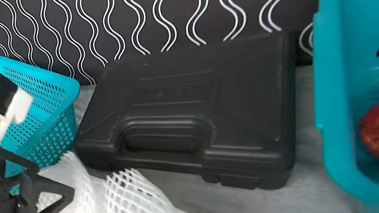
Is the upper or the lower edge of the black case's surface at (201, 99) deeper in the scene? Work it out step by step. Normal (right, down, forward): [-0.11, -0.69, -0.72]
Result: Upper
